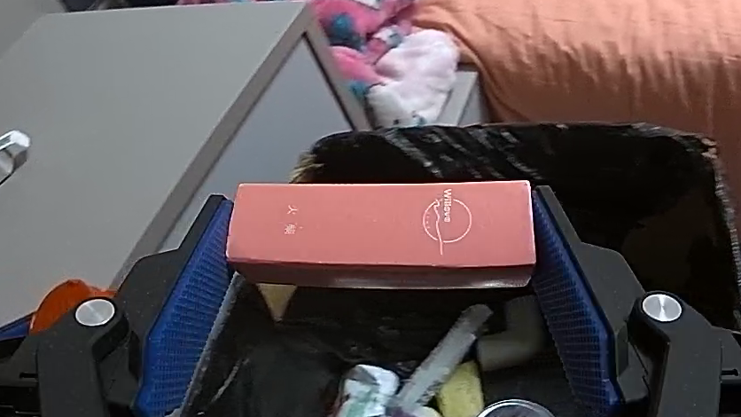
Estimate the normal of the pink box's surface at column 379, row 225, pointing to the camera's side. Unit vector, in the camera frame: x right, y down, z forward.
x=-0.15, y=-0.37, z=-0.92

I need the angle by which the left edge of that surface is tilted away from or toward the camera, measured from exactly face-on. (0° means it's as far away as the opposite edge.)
Away by 8°

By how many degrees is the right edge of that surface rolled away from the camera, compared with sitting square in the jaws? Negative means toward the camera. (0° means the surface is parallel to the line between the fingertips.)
-8

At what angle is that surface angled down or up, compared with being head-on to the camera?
Up by 20°

